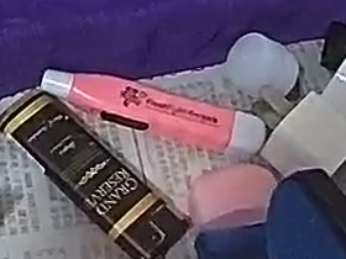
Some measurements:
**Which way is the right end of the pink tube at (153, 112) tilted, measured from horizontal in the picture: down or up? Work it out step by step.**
Ends: right (264, 144); left (43, 78)
Result: Down.

